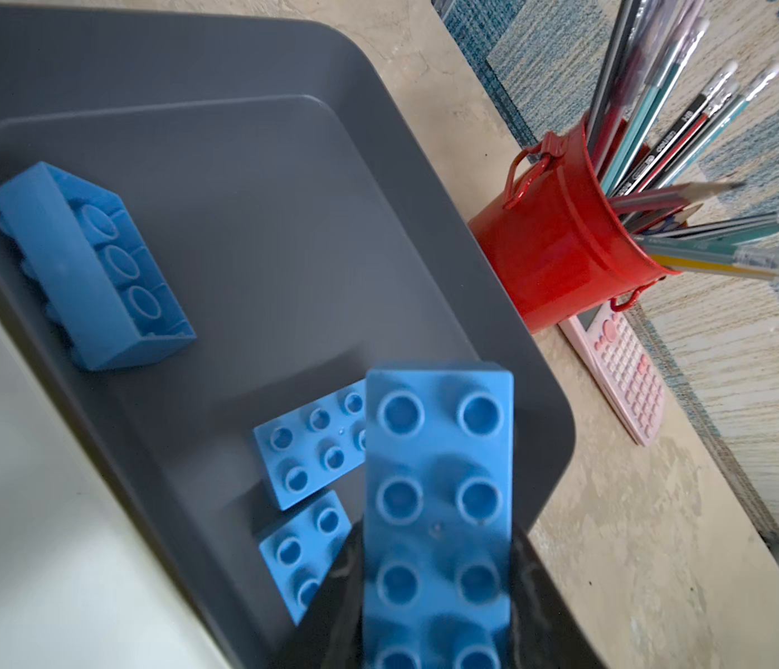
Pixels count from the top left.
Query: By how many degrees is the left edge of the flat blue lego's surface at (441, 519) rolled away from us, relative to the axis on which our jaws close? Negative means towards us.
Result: 2
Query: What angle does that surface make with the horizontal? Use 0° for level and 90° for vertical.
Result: 41 degrees
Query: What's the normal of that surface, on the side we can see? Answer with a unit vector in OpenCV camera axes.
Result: [-0.14, 0.02, -0.99]
